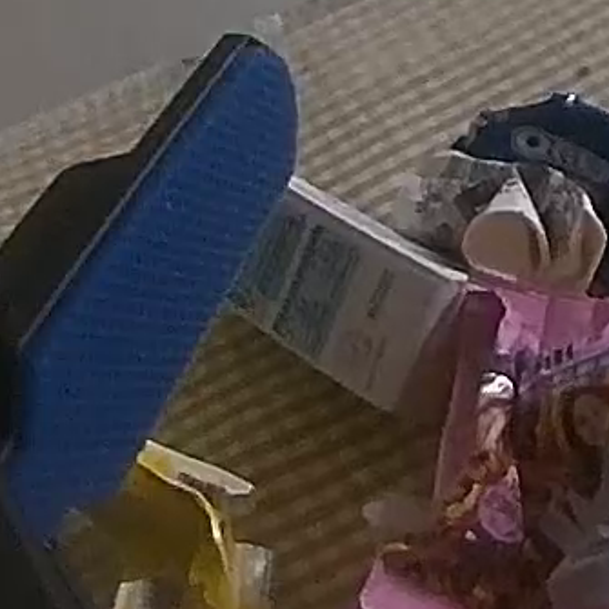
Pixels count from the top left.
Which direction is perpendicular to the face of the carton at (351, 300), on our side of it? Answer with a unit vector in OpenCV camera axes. x=-0.64, y=-0.14, z=-0.75
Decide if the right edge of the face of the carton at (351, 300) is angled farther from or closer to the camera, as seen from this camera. Closer
